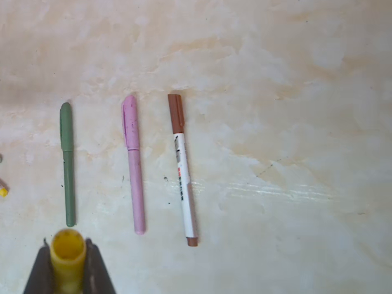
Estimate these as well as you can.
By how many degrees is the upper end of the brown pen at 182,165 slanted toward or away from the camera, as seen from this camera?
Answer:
4 degrees away
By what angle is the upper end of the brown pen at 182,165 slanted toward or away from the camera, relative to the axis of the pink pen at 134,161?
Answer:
1 degree away
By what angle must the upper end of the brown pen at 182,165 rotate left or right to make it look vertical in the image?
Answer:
Turn it 7 degrees right
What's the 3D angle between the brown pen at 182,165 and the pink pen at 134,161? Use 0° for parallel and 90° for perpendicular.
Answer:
1 degree
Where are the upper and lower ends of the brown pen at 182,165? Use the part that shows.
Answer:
174,93 and 192,246
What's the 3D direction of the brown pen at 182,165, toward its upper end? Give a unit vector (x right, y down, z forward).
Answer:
x=-0.10, y=-0.99, z=0.11
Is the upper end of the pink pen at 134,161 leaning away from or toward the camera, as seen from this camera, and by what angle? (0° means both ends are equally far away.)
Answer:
3 degrees away
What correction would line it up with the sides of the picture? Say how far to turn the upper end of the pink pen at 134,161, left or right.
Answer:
Turn it 5 degrees right
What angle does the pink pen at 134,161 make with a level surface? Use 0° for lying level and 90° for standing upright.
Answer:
2 degrees
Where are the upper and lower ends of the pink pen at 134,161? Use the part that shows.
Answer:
128,95 and 140,234
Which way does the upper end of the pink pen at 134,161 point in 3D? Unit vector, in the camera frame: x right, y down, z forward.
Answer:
x=-0.11, y=-0.99, z=0.09
